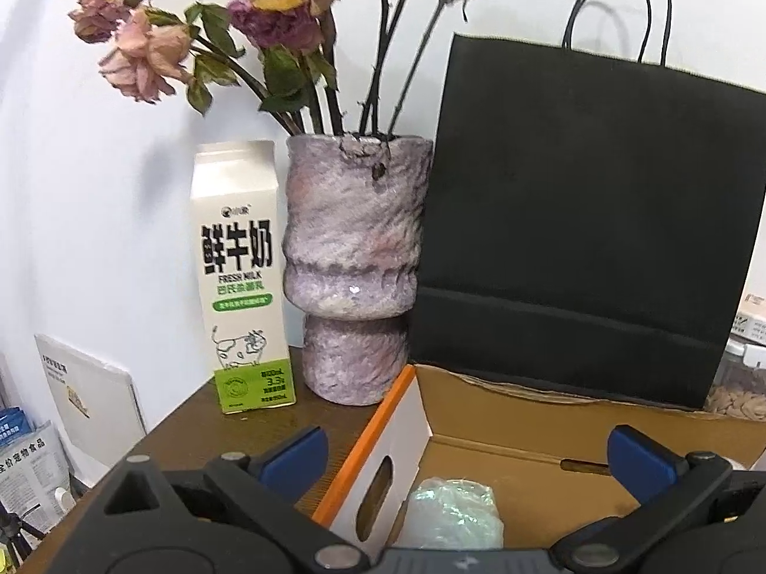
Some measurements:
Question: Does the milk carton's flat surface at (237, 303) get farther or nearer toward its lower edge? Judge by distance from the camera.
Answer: farther

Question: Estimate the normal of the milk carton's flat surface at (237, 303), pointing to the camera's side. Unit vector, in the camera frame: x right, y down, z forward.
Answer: (0.31, 0.32, -0.89)

